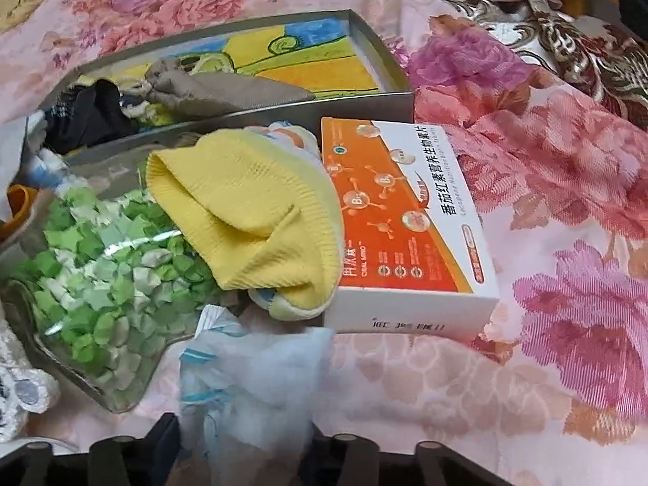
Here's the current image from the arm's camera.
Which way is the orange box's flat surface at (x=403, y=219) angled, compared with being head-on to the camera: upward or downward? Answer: Upward
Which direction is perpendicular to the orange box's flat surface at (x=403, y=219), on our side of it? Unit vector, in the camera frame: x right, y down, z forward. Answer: [0.02, -0.65, -0.76]
